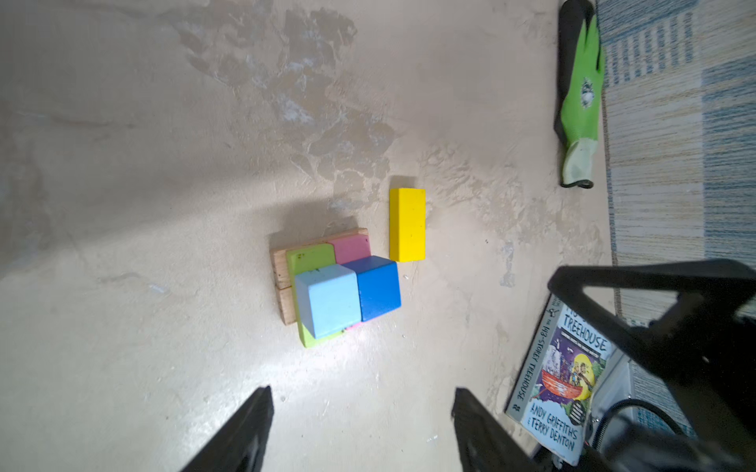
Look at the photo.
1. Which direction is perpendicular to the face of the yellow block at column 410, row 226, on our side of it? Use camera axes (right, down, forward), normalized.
[0.53, 0.07, -0.85]
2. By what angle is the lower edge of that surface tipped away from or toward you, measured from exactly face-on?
3° away from me
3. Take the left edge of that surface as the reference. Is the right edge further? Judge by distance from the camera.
yes
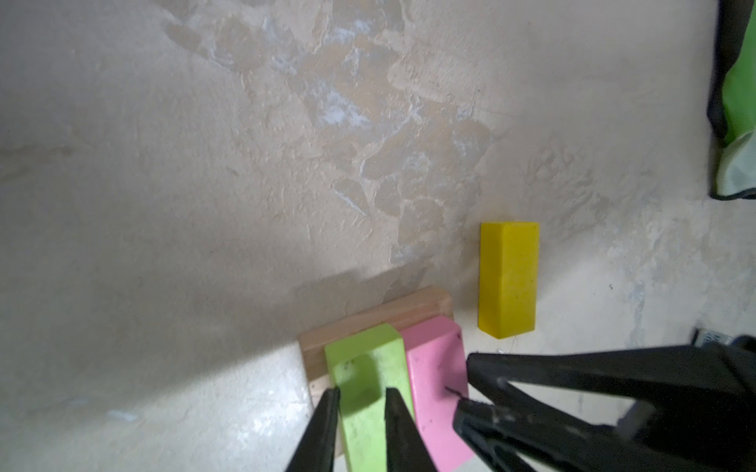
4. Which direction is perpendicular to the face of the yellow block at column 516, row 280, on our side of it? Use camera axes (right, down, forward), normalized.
[0.42, 0.10, -0.90]
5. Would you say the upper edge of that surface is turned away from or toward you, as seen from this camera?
toward me
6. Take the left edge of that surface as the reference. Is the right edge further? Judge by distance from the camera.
yes
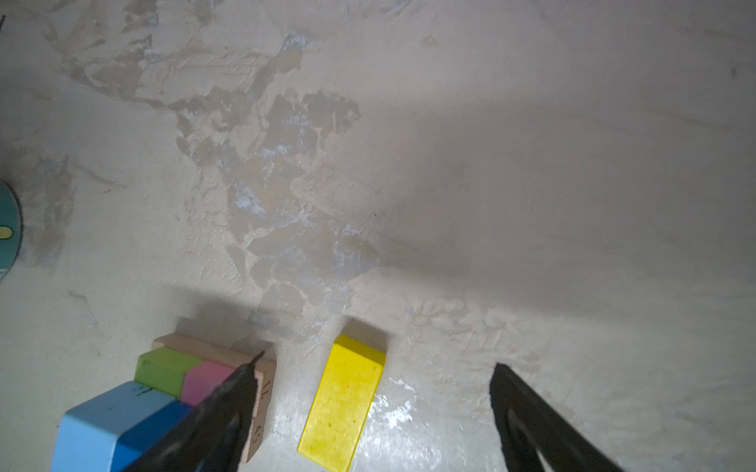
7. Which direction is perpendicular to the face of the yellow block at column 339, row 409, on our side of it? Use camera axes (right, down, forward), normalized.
[-0.15, -0.02, -0.99]
